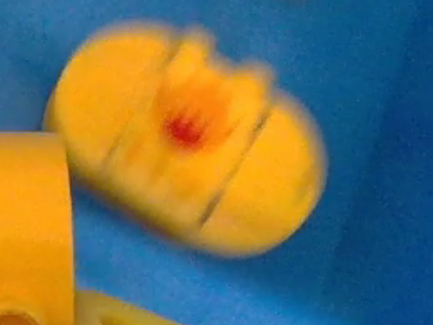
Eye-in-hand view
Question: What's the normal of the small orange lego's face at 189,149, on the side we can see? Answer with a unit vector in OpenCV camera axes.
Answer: (0.37, -0.04, -0.93)

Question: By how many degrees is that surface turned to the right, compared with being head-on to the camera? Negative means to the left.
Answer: 19

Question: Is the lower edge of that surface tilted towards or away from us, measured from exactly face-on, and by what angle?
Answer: 3 degrees towards us

